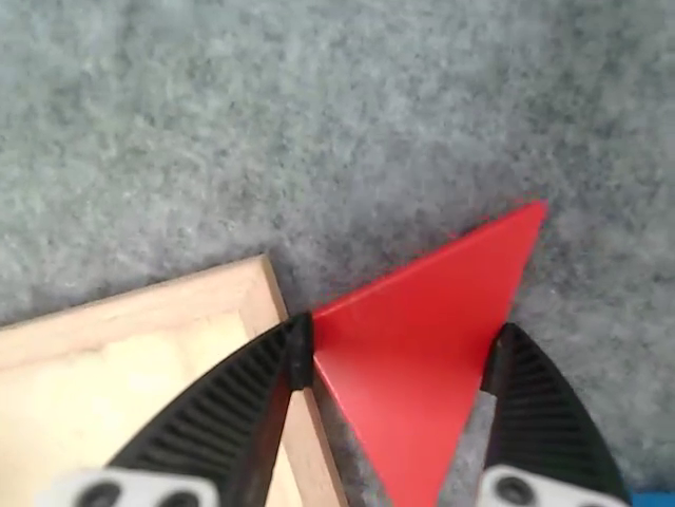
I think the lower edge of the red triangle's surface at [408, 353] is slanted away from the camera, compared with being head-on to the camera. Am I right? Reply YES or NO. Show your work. Normal (right, down, forward): x=-0.05, y=0.24, z=-0.97
Result: YES
